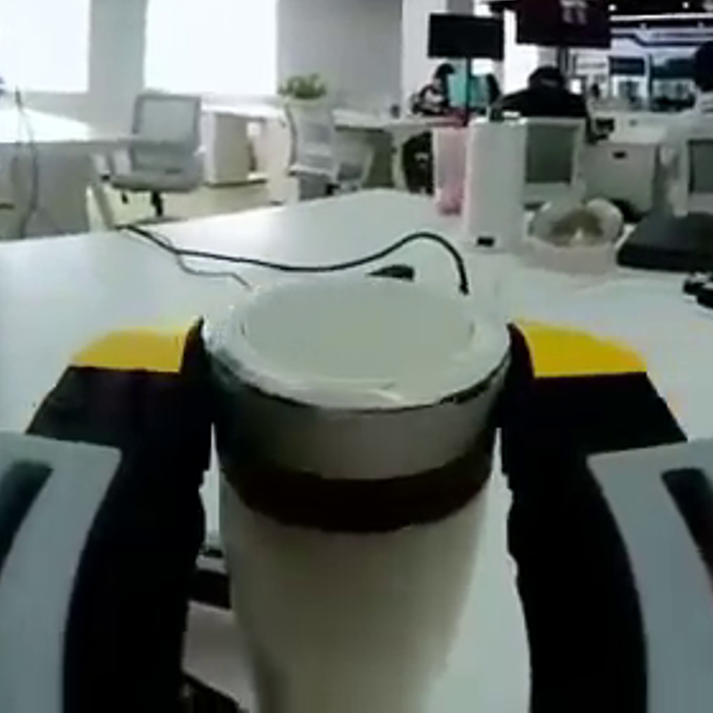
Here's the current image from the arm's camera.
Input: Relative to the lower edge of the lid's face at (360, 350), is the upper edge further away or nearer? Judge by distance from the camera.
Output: Further away
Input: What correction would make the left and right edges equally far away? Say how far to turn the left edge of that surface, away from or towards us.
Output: Turn it away from us by 5°
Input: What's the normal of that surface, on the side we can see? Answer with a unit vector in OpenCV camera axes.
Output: x=0.05, y=-0.77, z=-0.63
